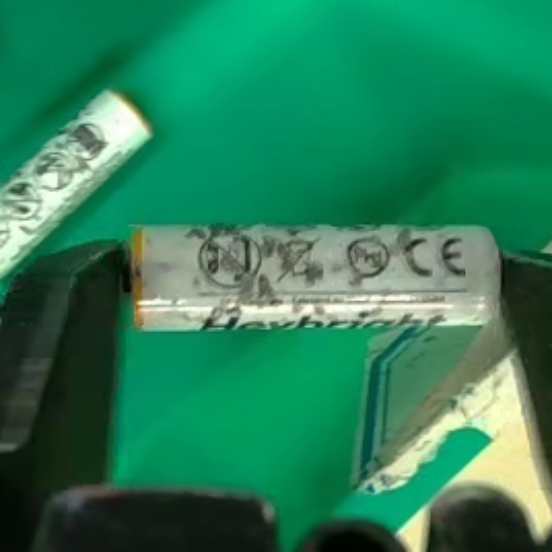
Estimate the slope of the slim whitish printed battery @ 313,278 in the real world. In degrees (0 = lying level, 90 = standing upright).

11 degrees

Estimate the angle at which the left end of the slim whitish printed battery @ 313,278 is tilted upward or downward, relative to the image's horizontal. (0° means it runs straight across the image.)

up by 1 degree

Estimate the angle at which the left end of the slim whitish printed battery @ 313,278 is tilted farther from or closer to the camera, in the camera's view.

closer by 11 degrees

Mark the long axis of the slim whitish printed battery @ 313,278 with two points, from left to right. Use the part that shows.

132,276 and 499,280

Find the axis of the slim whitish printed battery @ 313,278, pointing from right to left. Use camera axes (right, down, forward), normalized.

x=-0.99, y=-0.01, z=-0.13

